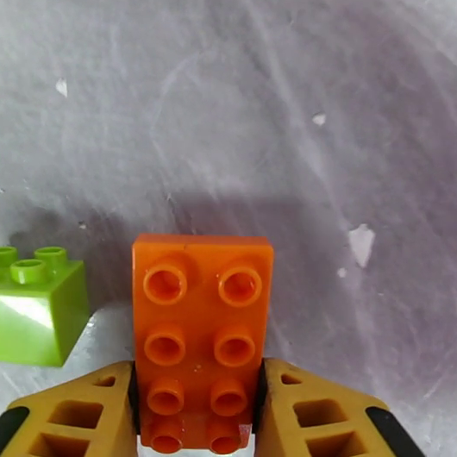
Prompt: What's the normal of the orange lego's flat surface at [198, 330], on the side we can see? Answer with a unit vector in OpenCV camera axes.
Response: x=0.10, y=0.14, z=-0.99

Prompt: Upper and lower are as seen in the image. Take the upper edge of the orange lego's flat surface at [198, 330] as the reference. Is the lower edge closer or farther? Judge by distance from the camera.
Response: farther

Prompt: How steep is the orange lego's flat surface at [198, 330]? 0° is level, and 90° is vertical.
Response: 2 deg

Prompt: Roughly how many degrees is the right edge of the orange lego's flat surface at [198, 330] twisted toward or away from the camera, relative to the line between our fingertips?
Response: 0 deg

